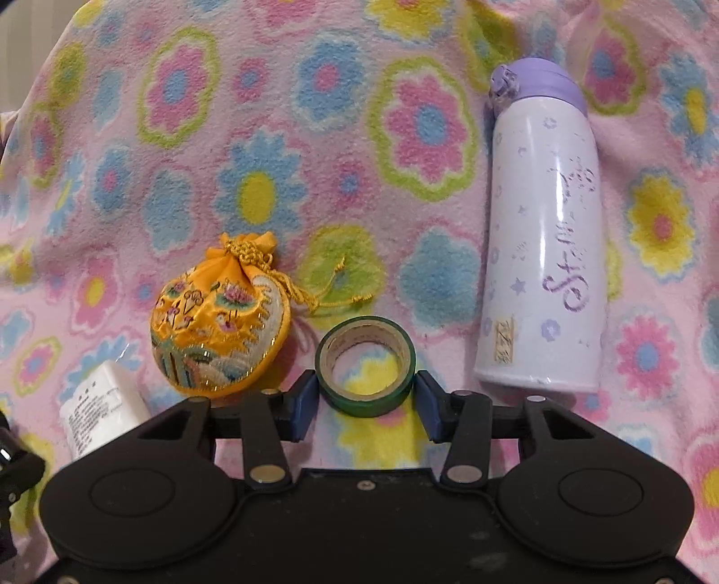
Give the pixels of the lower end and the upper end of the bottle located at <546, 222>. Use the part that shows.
<532, 388> and <531, 58>

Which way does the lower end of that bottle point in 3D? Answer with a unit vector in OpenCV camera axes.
(-0.19, 0.97, -0.16)

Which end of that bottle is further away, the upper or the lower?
Upper

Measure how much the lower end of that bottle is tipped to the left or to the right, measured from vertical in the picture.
0 degrees

